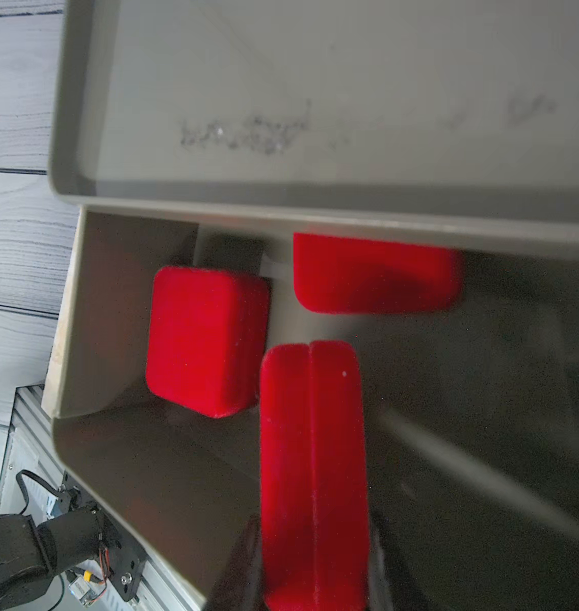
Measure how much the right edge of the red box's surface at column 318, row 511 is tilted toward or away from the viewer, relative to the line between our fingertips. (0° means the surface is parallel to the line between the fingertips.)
Away from the viewer by 1°.
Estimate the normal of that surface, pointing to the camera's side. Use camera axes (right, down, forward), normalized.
x=-0.06, y=-0.20, z=-0.98
